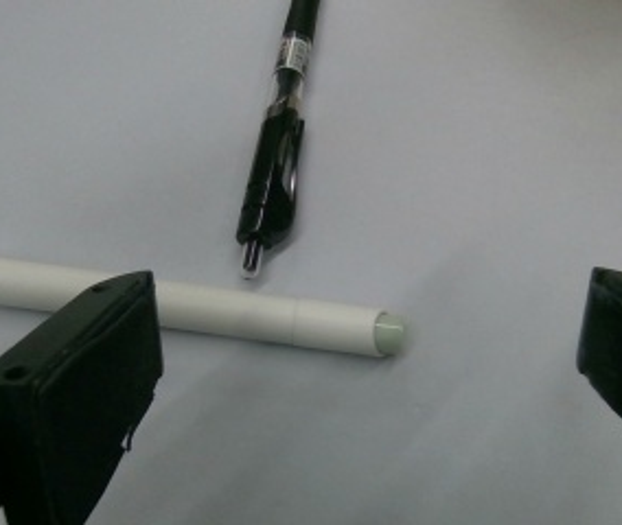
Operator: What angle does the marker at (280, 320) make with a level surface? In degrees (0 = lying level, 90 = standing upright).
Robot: 2 degrees
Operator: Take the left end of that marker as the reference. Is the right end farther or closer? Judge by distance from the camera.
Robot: closer
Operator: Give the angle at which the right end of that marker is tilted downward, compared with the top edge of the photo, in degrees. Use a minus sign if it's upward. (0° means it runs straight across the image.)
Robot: 7
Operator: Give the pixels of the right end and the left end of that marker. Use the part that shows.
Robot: (404, 336) and (150, 303)
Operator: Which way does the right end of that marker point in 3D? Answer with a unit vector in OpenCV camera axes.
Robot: [0.99, 0.12, -0.11]
